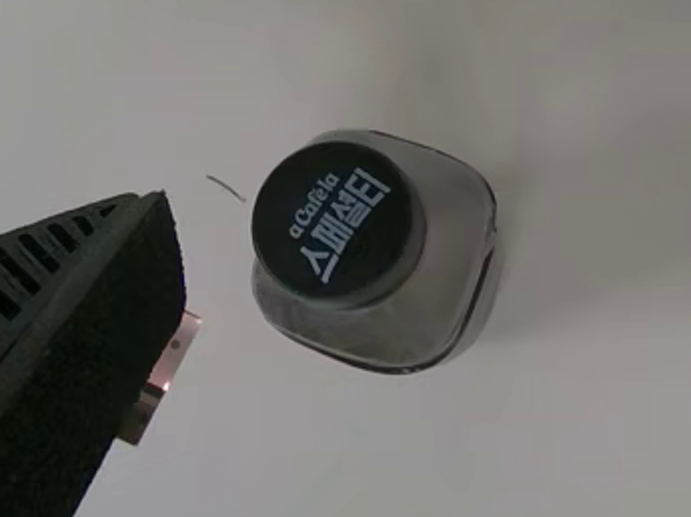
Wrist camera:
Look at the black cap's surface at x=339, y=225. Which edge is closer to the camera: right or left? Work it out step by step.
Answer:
Normal (right, down, forward): (-0.23, -0.12, -0.97)
Result: Right.
